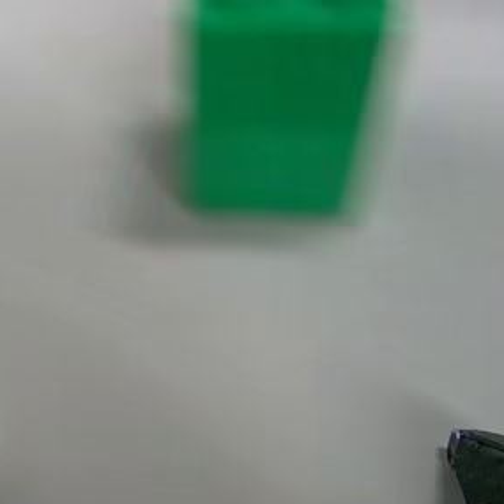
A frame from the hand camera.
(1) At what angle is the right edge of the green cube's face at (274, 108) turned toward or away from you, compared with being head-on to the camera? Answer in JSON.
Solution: {"direction": "toward", "degrees": 3}
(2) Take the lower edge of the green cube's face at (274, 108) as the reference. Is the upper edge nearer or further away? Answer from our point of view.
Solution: Nearer.
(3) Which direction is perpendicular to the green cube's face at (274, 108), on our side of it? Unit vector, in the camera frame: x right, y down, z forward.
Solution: [-0.07, 0.73, -0.68]
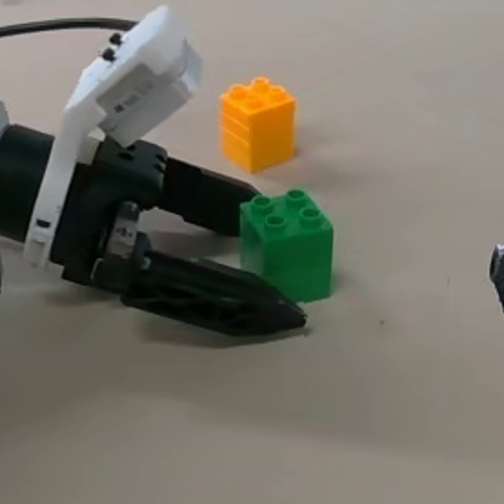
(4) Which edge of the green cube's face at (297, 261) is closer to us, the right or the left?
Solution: Left.
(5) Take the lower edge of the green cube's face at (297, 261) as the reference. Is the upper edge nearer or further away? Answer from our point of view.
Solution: Nearer.
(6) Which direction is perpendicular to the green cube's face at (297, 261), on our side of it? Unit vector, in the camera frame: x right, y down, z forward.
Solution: [0.28, 0.57, -0.77]
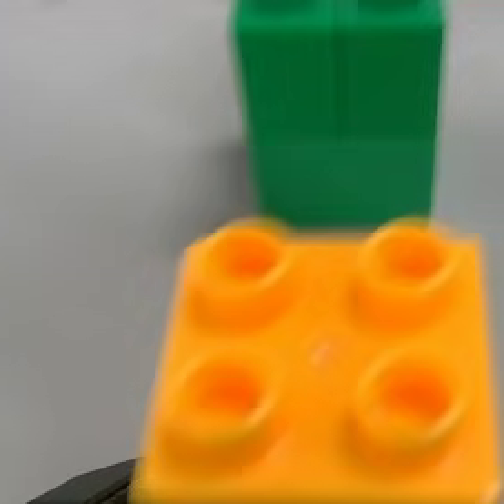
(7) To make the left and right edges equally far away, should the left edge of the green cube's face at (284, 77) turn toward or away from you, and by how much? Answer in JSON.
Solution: {"turn": "toward", "degrees": 5}
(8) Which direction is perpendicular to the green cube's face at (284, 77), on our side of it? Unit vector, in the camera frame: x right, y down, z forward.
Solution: [-0.11, 0.62, -0.78]
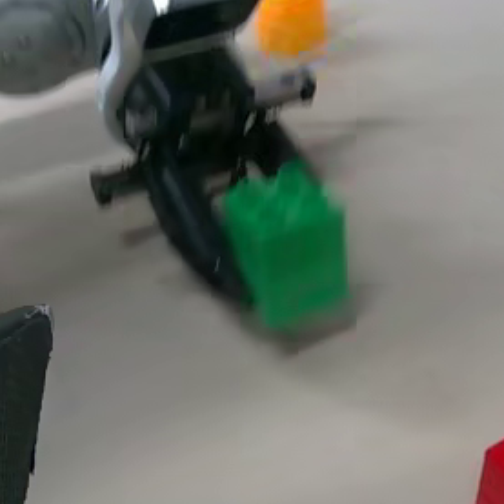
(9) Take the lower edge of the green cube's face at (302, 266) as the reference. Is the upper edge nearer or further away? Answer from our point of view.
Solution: Nearer.
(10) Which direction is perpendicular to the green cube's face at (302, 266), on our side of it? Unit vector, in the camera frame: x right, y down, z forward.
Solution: [0.36, 0.53, -0.77]
